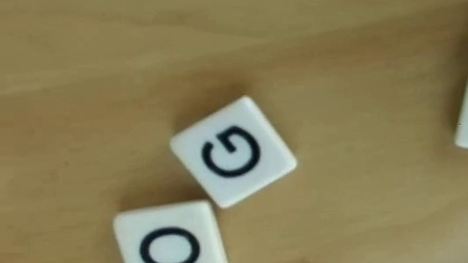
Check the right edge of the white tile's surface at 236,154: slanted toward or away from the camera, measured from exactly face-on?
Toward the camera
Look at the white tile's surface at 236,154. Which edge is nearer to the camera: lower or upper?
The upper edge
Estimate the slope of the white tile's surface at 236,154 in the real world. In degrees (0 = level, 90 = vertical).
0 degrees
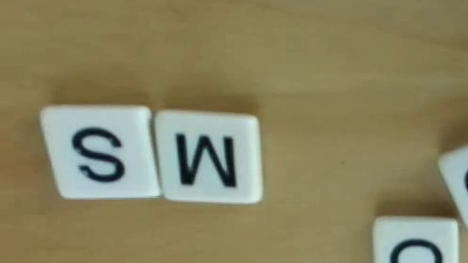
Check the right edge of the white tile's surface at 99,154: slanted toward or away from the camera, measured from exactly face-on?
Toward the camera
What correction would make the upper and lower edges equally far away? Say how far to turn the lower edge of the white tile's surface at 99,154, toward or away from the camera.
Turn it 18 degrees toward the camera
